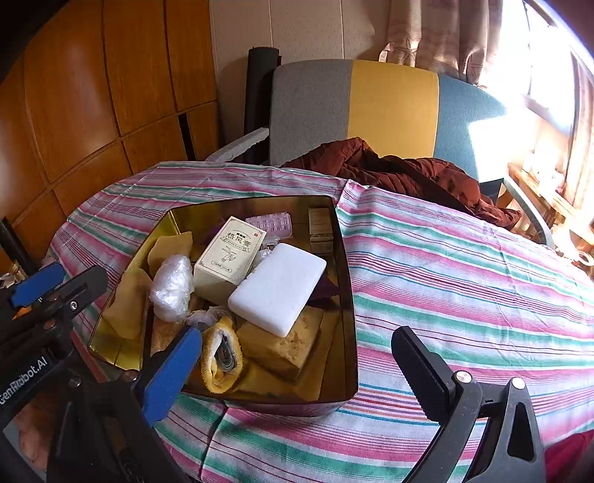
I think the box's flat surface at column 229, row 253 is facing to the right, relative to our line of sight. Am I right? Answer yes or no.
Yes

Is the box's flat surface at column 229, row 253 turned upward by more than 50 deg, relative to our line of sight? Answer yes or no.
No

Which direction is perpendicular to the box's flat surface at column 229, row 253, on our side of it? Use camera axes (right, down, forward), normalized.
[0.41, -0.68, -0.60]

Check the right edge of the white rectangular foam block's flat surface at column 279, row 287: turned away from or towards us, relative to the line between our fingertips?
Away from us

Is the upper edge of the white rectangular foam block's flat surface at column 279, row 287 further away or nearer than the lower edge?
Further away

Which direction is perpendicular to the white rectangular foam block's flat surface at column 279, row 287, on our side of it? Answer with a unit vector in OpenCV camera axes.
[0.15, -0.77, -0.62]

